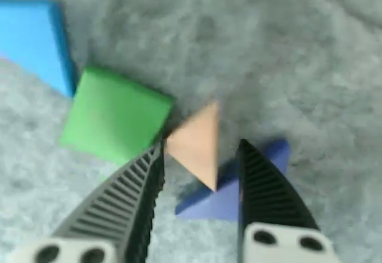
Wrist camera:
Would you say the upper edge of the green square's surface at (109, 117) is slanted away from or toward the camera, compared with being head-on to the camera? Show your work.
Normal (right, down, forward): (0.03, 0.60, -0.80)
Result: toward the camera

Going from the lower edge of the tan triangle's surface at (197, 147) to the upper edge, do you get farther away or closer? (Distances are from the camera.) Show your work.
Normal (right, down, forward): (-0.05, 0.59, -0.80)
Result: closer

